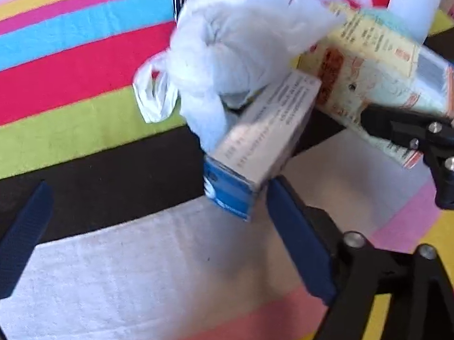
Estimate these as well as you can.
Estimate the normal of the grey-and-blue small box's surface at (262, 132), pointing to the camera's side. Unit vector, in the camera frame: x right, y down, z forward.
[0.13, -0.46, -0.88]
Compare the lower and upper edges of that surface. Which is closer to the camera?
Lower
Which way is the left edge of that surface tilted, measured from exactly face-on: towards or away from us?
Towards
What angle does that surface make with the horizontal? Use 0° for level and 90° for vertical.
4°
